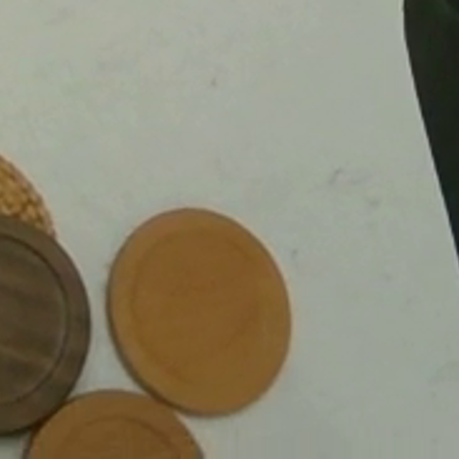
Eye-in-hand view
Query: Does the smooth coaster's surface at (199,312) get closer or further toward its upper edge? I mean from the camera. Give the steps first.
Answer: Normal (right, down, forward): x=0.41, y=-0.26, z=-0.87
Result: further
